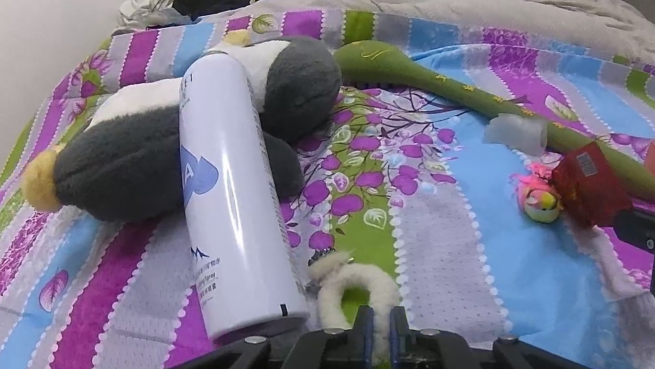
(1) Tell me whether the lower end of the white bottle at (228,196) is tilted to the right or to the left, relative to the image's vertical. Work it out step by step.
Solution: Ends: lower (262,338); upper (210,53)
Result: right
